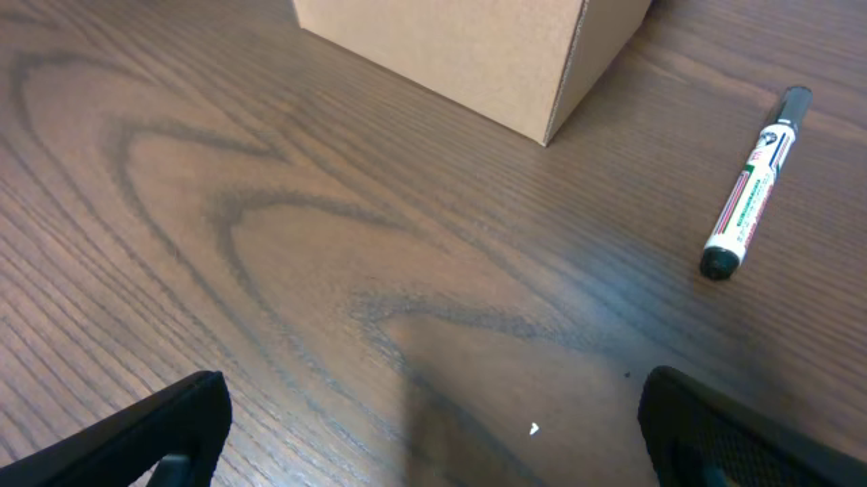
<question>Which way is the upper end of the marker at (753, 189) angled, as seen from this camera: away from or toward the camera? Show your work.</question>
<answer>Ends: upper (802, 87); lower (711, 279)
Axis, lower to upper (right, down, forward): (0.60, -0.69, 0.41)
Result: Away.</answer>
